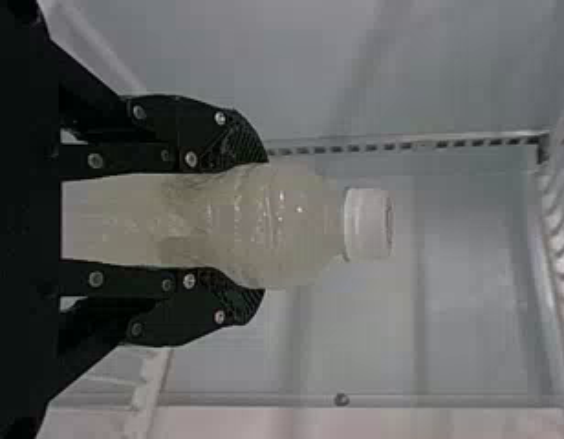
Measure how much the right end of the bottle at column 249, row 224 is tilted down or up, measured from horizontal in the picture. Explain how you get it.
Ends: right column 390, row 224; left column 70, row 225
Result: 0 deg
